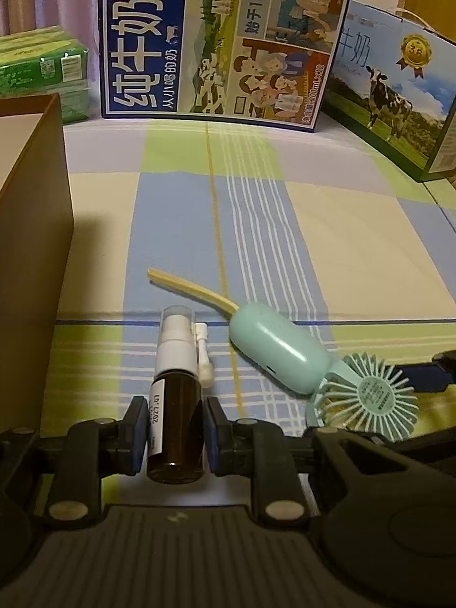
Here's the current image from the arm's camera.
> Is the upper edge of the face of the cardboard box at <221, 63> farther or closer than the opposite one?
closer
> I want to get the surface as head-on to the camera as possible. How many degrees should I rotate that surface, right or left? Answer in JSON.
{"turn": "left", "degrees": 8}
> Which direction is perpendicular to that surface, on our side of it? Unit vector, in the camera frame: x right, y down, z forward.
(0.12, 0.81, -0.58)
